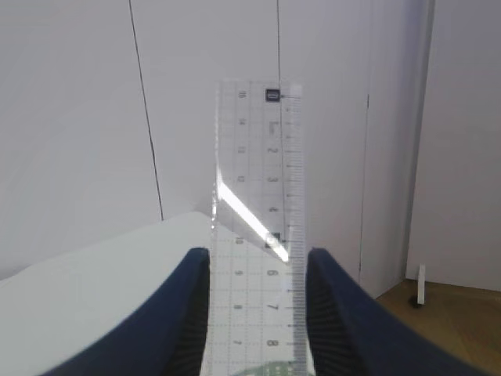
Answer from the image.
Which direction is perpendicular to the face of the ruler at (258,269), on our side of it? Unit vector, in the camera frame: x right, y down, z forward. [0.05, -0.25, -0.97]
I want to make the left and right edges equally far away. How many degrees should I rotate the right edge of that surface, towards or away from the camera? Turn it towards the camera by 4°.
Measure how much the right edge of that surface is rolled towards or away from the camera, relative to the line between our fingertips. Away by 3°.
